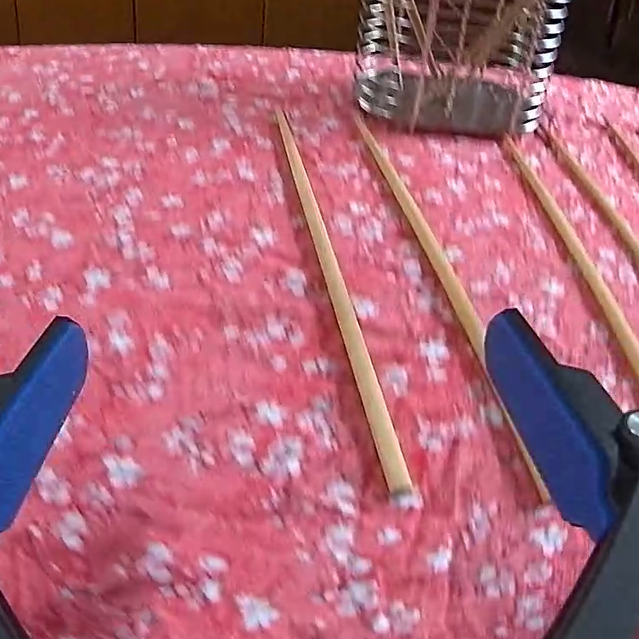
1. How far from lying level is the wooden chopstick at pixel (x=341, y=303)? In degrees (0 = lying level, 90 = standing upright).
1 degree
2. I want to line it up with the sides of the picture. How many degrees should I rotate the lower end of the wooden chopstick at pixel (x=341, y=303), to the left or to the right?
turn it left by 18 degrees
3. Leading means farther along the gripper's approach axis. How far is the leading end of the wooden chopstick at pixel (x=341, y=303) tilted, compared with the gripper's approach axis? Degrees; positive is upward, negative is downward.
17
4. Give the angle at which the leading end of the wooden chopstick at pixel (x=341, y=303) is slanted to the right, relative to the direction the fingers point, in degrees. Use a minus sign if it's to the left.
-9
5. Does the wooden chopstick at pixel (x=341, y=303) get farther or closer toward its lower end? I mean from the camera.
closer
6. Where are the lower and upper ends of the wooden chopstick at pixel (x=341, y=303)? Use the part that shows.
(x=403, y=494) and (x=278, y=111)
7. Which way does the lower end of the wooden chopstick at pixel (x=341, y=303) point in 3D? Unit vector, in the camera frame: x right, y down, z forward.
(0.20, 0.74, -0.64)
